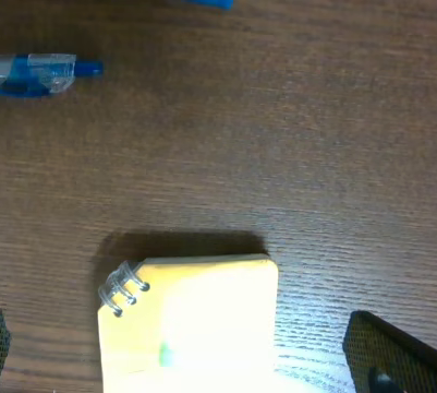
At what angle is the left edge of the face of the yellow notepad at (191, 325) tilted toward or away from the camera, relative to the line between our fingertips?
3° toward
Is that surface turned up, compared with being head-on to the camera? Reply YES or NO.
NO
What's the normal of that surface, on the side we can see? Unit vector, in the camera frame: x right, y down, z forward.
x=0.16, y=0.20, z=-0.97
